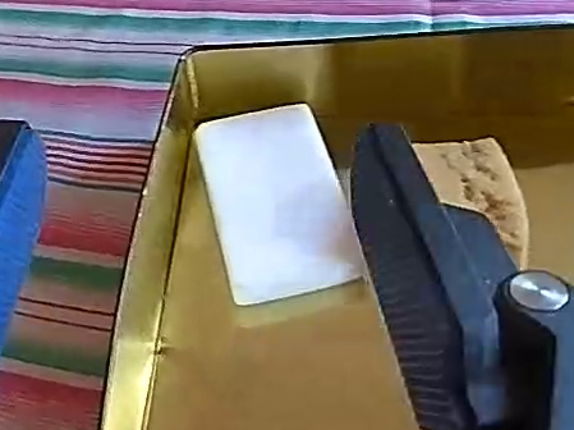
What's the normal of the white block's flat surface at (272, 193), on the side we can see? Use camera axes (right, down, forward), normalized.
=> [-0.03, -0.56, -0.83]
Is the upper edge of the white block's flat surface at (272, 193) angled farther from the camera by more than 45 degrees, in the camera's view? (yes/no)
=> No.
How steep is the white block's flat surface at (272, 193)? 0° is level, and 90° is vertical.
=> 3 degrees.
